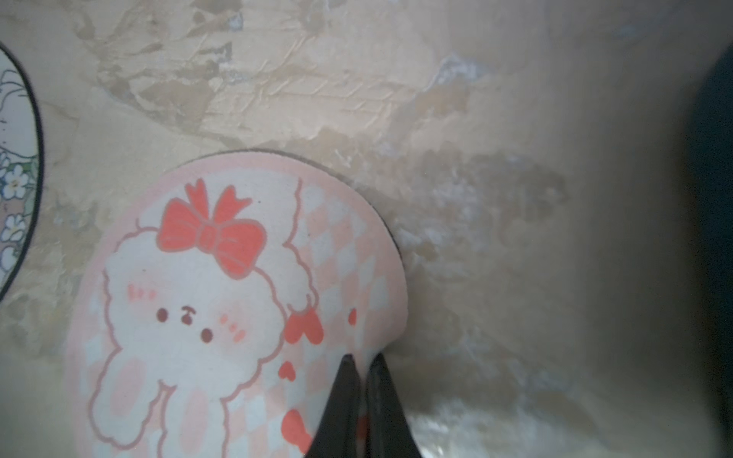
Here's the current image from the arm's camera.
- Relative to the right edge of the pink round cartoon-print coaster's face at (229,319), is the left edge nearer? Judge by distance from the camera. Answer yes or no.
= no
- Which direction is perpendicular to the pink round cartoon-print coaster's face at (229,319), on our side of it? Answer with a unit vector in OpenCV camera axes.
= [-0.13, -0.07, -0.99]
